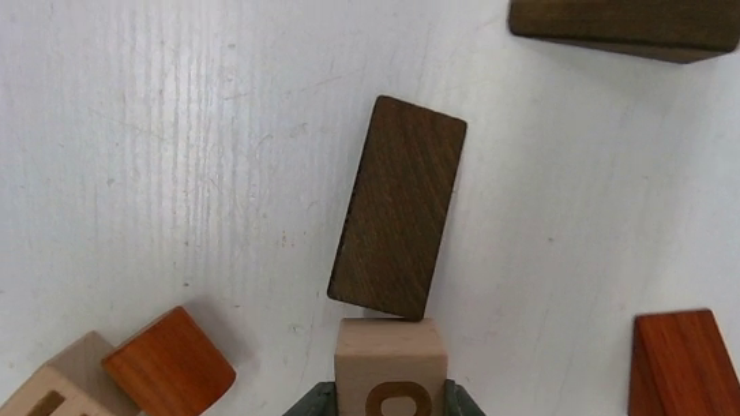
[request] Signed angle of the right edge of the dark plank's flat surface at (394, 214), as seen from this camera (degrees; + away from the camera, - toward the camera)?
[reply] 7
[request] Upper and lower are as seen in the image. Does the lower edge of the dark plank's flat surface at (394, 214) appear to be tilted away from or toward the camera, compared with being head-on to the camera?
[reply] Toward
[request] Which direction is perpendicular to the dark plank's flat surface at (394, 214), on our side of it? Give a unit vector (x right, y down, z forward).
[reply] (0.08, -0.25, -0.96)
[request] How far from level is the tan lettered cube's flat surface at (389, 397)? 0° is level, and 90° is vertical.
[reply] 2°
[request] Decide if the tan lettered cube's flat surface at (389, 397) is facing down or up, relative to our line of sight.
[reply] Down
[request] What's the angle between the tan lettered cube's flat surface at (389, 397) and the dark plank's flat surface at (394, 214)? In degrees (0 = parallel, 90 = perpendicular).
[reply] 19°
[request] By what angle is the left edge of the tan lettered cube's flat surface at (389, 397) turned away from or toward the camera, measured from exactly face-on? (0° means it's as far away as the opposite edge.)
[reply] Toward by 2°
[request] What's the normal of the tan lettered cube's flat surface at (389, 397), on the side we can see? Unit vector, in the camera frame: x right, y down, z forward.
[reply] (0.00, 0.07, -1.00)
